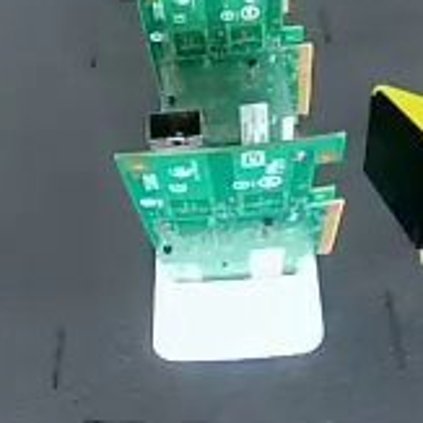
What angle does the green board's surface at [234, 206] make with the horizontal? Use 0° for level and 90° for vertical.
90°
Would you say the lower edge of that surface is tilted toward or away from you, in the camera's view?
away
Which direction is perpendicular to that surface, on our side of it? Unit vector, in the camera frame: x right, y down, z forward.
x=0.03, y=0.90, z=-0.43
